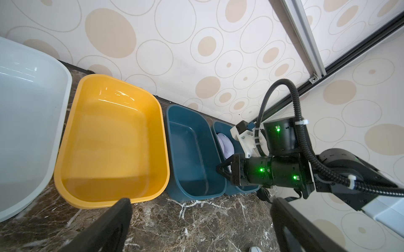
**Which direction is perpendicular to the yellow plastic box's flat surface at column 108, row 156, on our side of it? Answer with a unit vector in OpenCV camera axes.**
(0.64, -0.54, -0.54)

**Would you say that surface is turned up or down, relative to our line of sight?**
Up

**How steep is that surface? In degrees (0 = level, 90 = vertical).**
1 degree

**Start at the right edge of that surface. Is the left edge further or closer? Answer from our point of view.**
Closer

